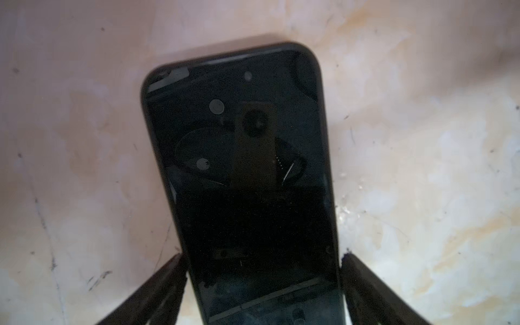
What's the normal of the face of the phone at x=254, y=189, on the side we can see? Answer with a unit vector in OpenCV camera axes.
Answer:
(0.04, 0.18, -0.98)
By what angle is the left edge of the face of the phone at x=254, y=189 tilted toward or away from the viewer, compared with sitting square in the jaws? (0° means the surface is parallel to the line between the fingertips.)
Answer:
Toward by 3°.
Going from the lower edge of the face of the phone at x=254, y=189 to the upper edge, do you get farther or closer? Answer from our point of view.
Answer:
Closer.
